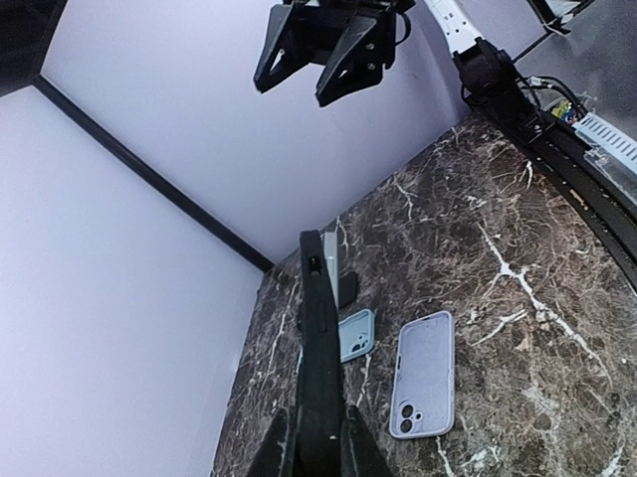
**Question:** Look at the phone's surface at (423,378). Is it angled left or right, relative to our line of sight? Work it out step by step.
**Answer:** Normal (right, down, forward): x=-0.72, y=-0.58, z=-0.37
Result: Left.

